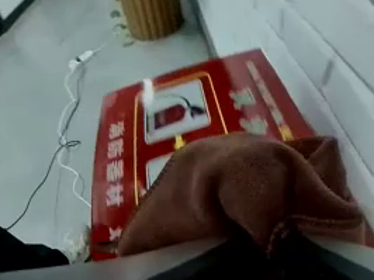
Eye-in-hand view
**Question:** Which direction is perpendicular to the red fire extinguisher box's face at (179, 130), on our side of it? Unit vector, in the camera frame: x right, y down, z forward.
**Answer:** (-0.33, -0.54, -0.77)

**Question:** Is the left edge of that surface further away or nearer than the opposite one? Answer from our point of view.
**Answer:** further away

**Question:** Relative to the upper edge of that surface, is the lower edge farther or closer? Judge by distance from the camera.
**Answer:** closer

